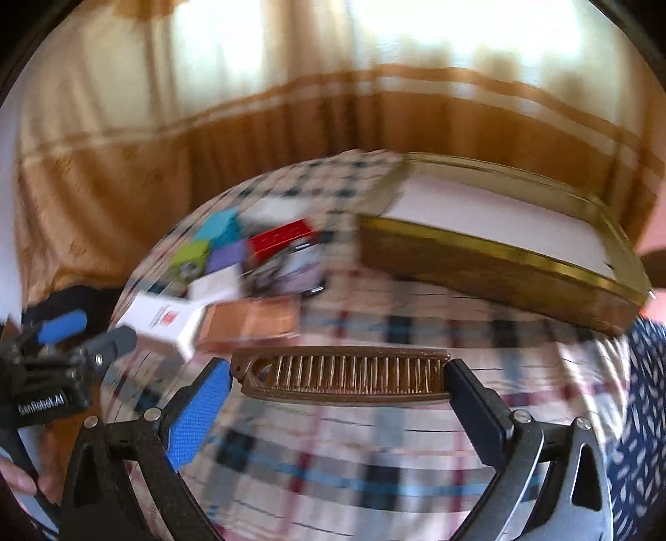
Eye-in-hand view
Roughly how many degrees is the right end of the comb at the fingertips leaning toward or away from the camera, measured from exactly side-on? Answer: Toward the camera by 3°
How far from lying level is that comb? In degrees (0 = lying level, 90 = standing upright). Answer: 4°
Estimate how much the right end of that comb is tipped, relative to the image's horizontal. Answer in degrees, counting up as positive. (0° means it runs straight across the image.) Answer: 0
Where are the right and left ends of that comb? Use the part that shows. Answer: 450,370 and 230,372
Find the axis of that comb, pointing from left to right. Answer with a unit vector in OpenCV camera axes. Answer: (1.00, -0.03, -0.06)
